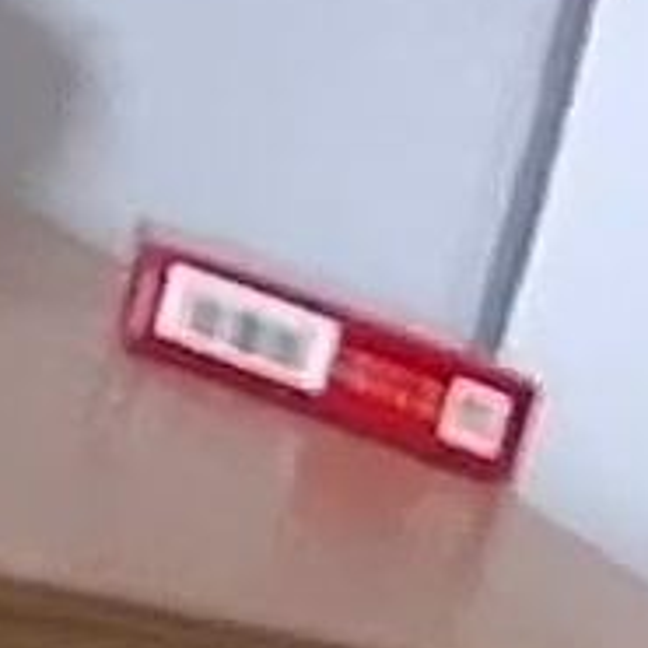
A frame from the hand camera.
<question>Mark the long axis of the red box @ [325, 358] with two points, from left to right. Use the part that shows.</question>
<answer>[122, 284] and [526, 436]</answer>
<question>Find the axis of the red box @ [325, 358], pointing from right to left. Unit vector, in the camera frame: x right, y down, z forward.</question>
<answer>[-0.94, -0.31, -0.13]</answer>
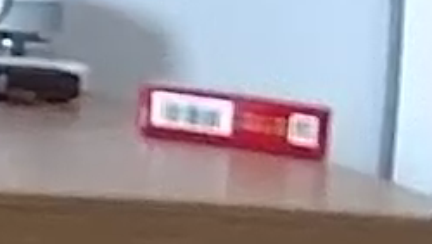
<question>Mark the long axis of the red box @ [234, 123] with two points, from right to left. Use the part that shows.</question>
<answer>[330, 138] and [136, 108]</answer>
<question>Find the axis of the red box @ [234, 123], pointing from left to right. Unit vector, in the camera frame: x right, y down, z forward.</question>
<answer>[0.99, 0.12, -0.03]</answer>
